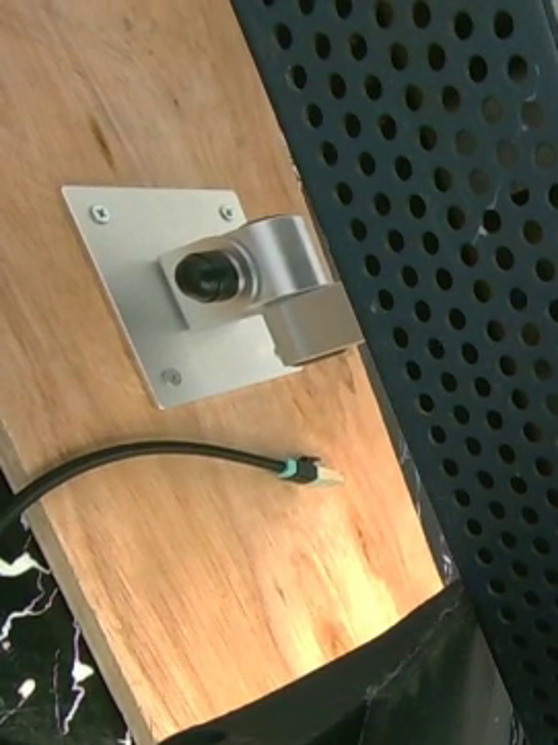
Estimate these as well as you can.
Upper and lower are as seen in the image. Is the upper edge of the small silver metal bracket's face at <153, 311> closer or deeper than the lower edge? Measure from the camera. deeper
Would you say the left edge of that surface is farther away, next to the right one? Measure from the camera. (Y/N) N
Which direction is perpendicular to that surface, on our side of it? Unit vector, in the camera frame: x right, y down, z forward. [0.70, -0.26, -0.67]
